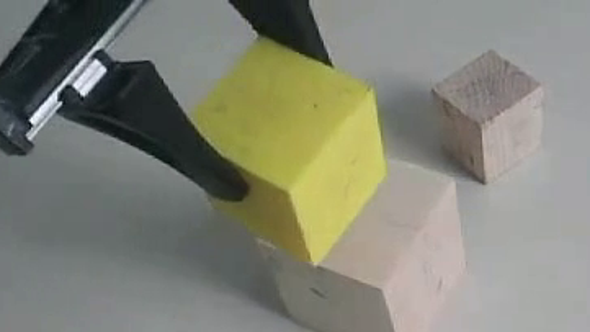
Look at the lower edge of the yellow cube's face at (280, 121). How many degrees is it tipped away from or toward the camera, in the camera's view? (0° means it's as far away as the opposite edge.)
Toward the camera by 34°

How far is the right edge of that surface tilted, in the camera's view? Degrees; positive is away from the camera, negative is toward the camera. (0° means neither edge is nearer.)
-9

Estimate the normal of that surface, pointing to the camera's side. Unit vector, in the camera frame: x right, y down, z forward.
(-0.12, -0.51, -0.85)

